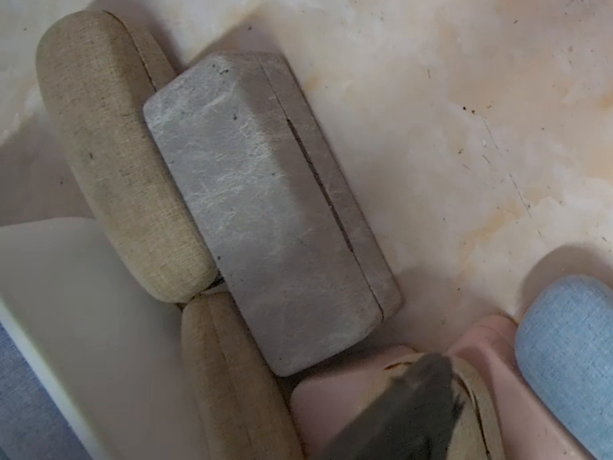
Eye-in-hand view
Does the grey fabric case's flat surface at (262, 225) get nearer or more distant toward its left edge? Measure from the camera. more distant
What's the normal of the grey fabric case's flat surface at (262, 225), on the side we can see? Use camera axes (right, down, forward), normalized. x=-0.71, y=0.26, z=-0.66
